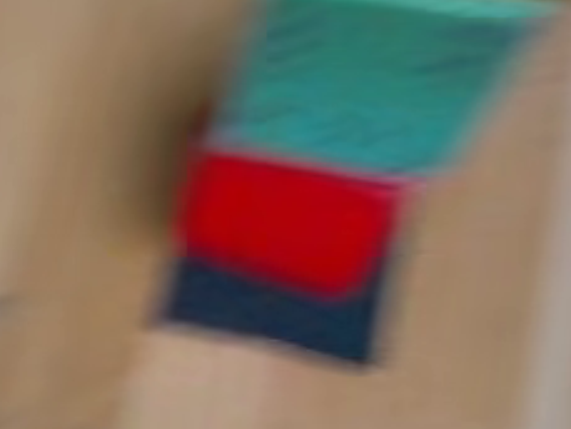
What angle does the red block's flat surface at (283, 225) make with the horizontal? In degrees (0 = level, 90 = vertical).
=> 90°
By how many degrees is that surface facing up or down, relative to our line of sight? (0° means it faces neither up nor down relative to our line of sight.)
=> down by 53°
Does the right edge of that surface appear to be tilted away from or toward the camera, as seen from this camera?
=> toward
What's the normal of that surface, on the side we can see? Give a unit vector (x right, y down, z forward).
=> (-0.26, 0.77, -0.58)
